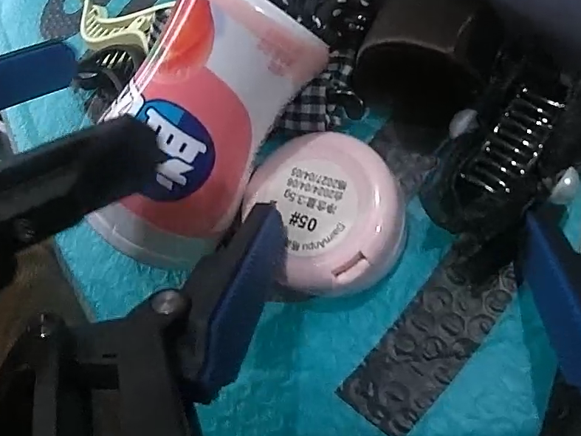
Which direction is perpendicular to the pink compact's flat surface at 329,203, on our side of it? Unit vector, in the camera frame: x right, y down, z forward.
(-0.33, -0.29, -0.90)
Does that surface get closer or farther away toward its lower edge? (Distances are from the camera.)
Closer.
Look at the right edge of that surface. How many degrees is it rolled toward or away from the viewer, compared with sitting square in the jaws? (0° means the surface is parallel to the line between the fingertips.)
7 deg toward the viewer.
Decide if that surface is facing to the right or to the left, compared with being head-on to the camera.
To the left.
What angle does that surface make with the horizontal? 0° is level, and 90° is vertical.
6 deg.
